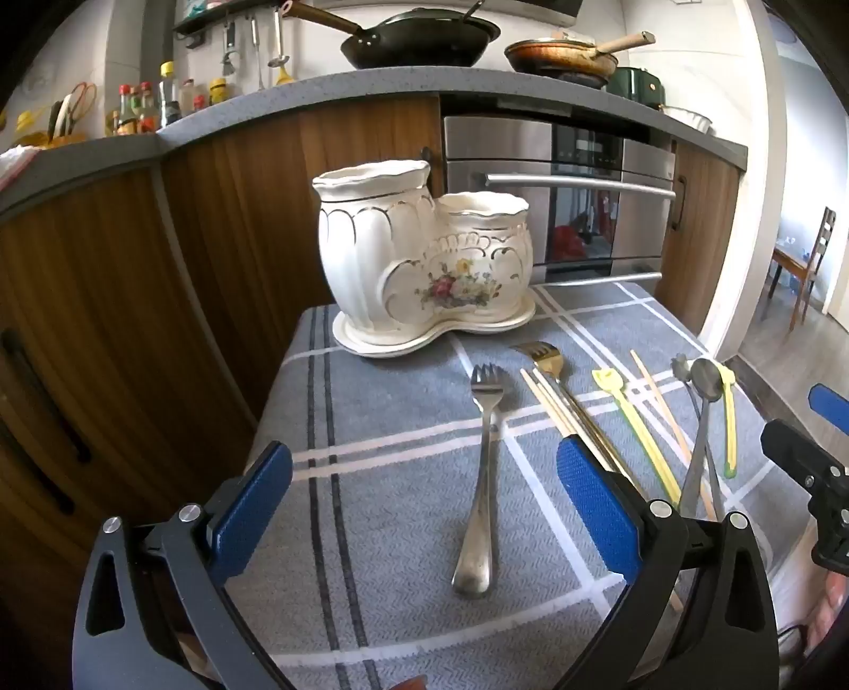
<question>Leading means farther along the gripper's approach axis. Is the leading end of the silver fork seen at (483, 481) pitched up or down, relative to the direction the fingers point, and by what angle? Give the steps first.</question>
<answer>Ends: upper (488, 363); lower (472, 597)
Axis, lower to upper (right, down, forward): x=0.16, y=-0.62, z=0.77
Fingers: x=-0.01, y=-0.25, z=0.97
Result: 25° up</answer>
